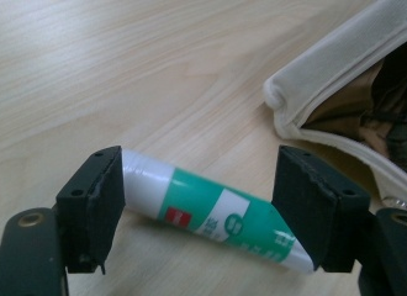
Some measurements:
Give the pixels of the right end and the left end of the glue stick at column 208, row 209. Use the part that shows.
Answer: column 318, row 254 and column 114, row 170
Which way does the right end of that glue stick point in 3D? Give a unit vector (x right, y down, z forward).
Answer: (0.92, 0.38, 0.09)
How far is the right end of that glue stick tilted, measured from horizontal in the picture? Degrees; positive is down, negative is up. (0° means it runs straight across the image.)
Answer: 22
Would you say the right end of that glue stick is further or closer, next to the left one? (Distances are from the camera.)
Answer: Further
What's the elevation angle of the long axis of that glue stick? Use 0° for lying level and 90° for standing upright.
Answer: 3 degrees
